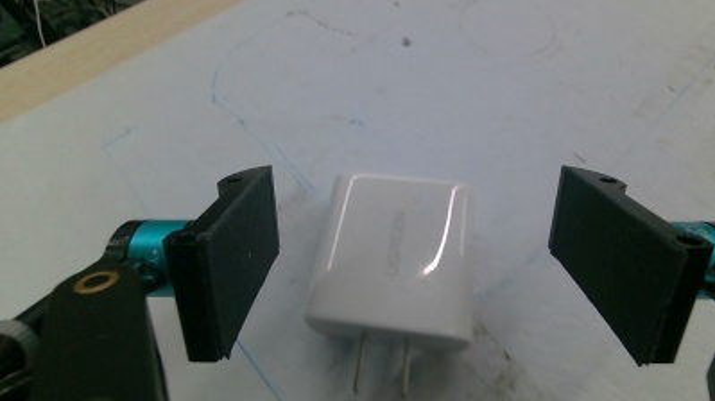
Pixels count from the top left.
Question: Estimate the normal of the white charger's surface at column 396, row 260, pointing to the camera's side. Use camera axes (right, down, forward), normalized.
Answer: [-0.08, -0.51, -0.86]

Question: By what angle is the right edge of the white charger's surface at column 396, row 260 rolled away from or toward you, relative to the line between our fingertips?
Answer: Toward by 2°.

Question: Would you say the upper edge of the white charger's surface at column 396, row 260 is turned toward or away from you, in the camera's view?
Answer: Away.

